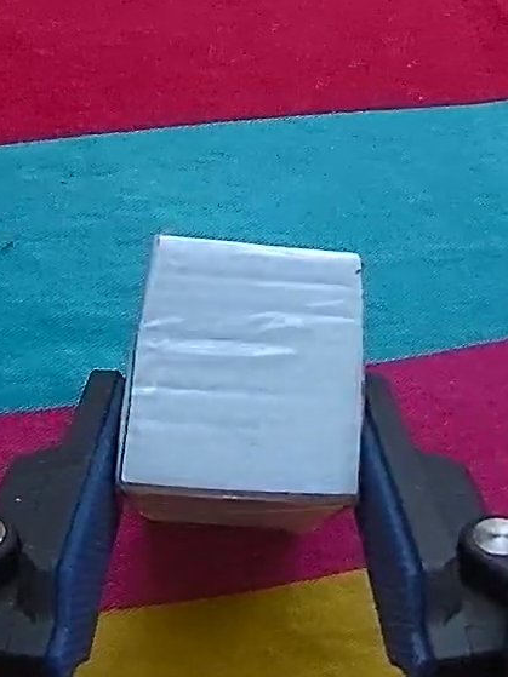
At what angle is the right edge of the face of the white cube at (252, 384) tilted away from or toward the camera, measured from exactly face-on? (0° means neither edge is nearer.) 7 degrees away from the camera.
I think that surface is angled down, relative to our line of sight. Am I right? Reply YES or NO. NO
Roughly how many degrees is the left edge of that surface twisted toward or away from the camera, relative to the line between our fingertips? 5 degrees toward the camera.
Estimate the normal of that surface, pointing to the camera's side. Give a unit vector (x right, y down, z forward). [0.13, -0.27, -0.96]
